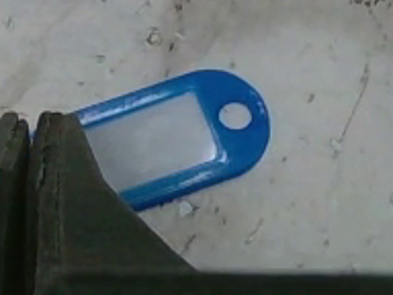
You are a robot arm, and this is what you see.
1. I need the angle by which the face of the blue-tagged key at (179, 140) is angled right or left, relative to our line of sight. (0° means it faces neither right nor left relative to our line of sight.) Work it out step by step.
Normal (right, down, forward): [0.03, -0.36, -0.93]
Result: 0°.
